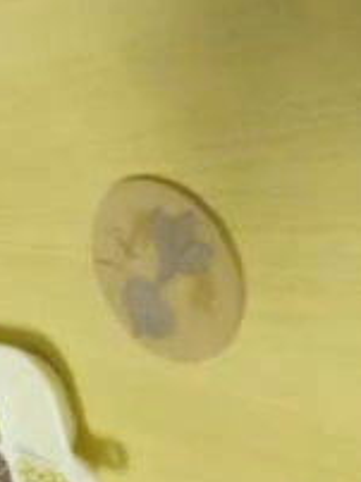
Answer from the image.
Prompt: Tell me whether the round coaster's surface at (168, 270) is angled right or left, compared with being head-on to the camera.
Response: left

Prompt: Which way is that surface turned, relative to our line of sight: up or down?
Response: down

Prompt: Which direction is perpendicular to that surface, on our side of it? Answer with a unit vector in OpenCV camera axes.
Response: x=-0.71, y=0.30, z=-0.64

